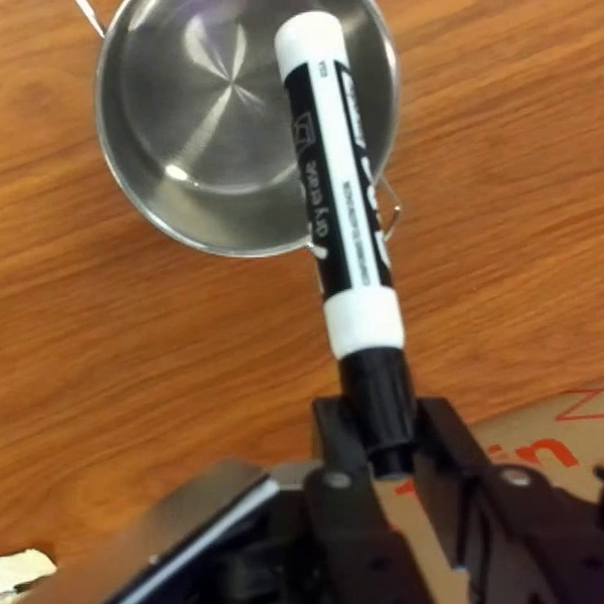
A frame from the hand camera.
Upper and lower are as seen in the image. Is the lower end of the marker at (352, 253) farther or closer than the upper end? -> closer
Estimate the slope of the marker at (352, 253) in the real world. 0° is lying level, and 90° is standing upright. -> 42°
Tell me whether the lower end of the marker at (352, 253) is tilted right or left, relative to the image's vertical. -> right
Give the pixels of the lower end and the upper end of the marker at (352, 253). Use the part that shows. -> (396, 476) and (304, 12)
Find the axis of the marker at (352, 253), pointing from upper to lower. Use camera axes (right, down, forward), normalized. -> [0.17, 0.93, -0.31]
